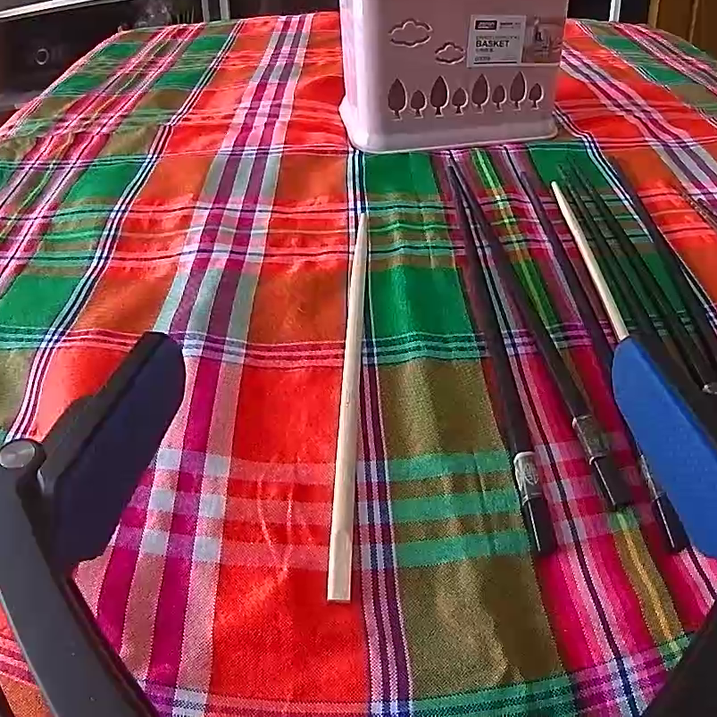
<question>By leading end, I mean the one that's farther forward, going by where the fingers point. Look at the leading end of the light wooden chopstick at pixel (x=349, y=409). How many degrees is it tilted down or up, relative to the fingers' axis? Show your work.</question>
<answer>Ends: upper (x=363, y=214); lower (x=338, y=602)
Axis, lower to upper (right, down, forward): (0.05, -0.75, 0.66)
Fingers: (0.06, -0.56, 0.83)
Result: Up by 15°</answer>
